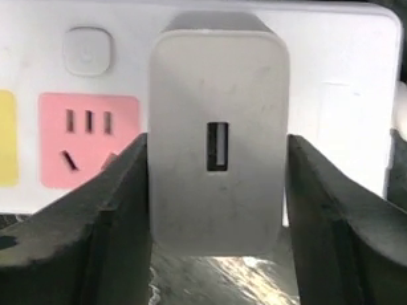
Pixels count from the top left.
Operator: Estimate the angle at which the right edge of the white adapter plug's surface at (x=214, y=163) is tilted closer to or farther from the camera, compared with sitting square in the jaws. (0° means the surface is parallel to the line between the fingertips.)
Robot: Farther from the camera by 3 degrees
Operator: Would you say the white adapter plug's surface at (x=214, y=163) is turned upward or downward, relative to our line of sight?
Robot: Downward
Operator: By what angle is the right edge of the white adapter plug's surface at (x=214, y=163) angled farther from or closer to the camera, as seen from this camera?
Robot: Farther from the camera by 2 degrees
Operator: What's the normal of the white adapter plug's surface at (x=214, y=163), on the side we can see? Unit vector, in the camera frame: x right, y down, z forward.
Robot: [0.01, 0.34, -0.94]
